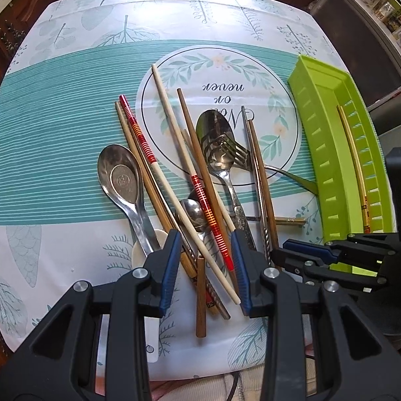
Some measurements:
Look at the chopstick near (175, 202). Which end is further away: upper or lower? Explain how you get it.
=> Ends: lower (238, 304); upper (120, 95)
Axis, upper to lower (right, down, forward): (0.51, 0.86, -0.08)
Result: Upper
